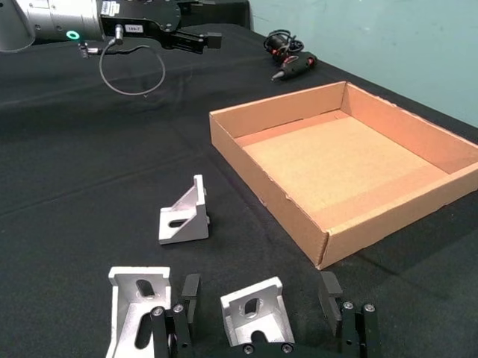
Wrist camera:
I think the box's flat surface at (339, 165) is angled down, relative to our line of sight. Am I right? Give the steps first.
Normal (right, down, forward): x=0.01, y=-0.77, z=-0.64
Result: Nope.
